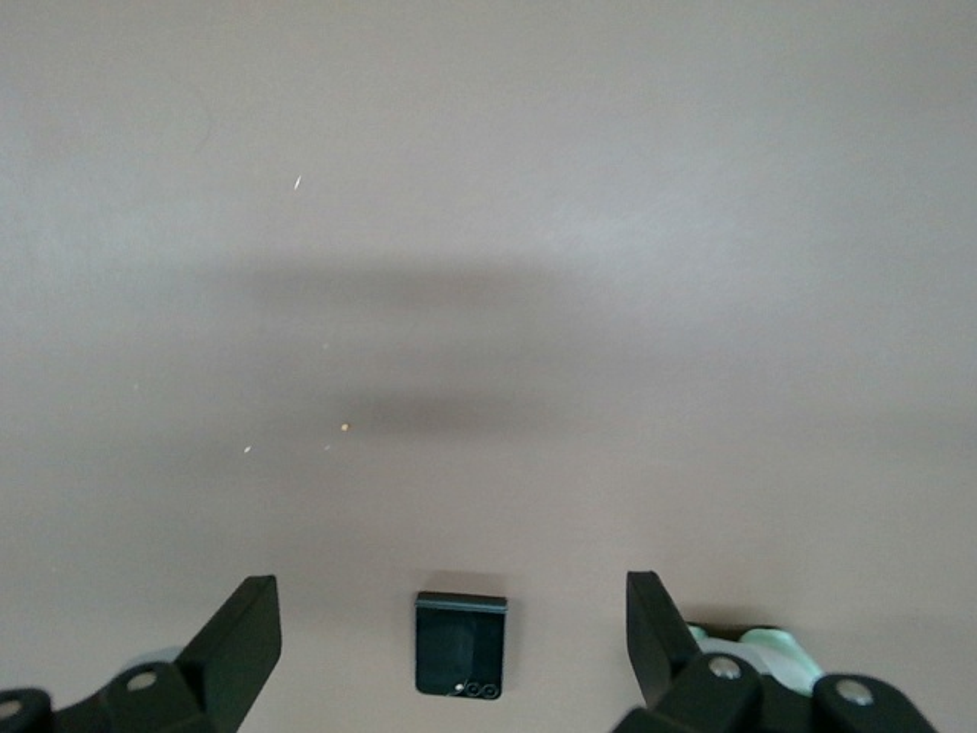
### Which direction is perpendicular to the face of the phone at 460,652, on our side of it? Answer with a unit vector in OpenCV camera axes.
(-0.10, 0.19, -0.98)

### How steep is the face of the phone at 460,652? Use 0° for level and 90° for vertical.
1 degree

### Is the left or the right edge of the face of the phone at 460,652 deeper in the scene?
left

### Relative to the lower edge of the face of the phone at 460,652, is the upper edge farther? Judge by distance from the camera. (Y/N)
N

